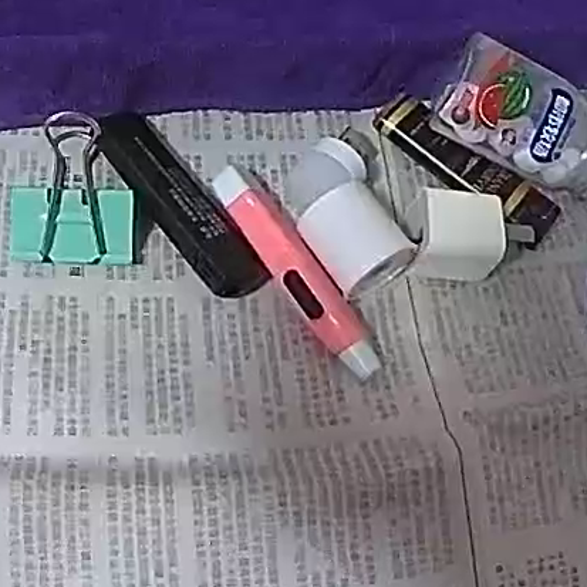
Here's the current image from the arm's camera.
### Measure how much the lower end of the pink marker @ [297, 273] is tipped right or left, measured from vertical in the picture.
37° right.

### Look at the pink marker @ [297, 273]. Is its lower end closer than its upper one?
Yes.

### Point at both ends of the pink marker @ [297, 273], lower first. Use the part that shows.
[374, 374] and [222, 169]

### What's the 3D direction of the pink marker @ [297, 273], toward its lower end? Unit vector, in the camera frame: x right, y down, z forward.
[0.58, 0.79, -0.19]

